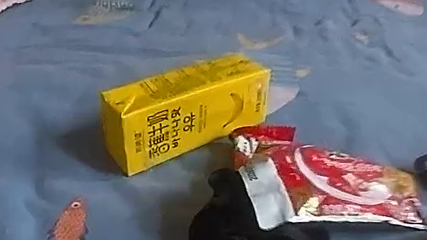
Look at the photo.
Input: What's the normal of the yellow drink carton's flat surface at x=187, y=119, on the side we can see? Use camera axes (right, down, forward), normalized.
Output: x=0.56, y=0.47, z=-0.69
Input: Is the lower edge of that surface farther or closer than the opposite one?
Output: Farther.
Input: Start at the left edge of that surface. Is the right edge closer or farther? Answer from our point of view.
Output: Farther.
